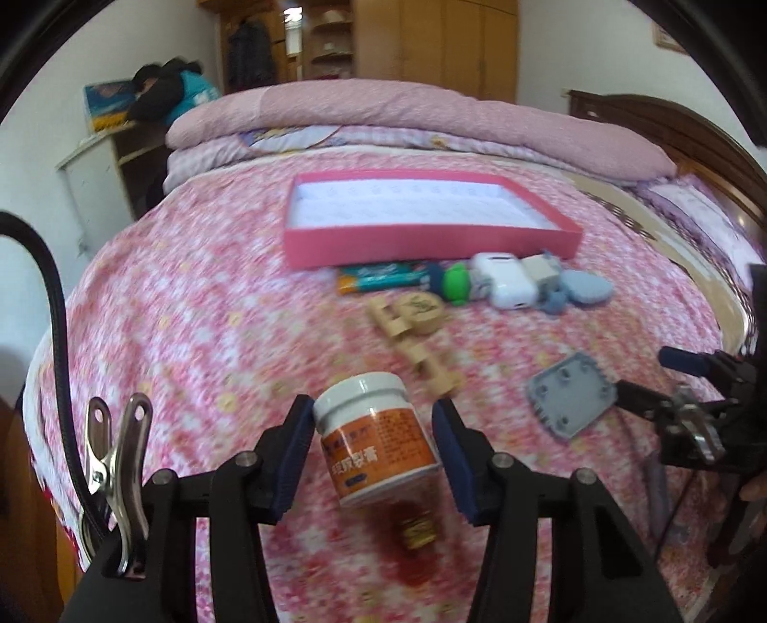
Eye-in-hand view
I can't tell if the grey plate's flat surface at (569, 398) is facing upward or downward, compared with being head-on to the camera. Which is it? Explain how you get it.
Normal (right, down, forward): (0.05, -0.71, -0.70)
Result: up
